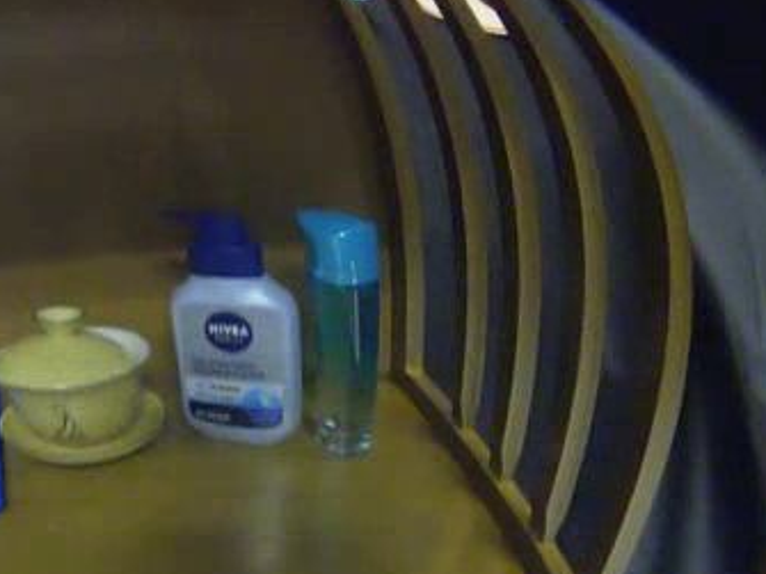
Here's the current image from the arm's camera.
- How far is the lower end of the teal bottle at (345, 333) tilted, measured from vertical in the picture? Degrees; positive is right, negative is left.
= -1
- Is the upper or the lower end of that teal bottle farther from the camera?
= The lower end
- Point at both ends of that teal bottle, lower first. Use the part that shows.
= (336, 457) and (340, 211)
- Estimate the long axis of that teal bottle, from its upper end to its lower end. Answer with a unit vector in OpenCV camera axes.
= [-0.10, 0.95, 0.30]
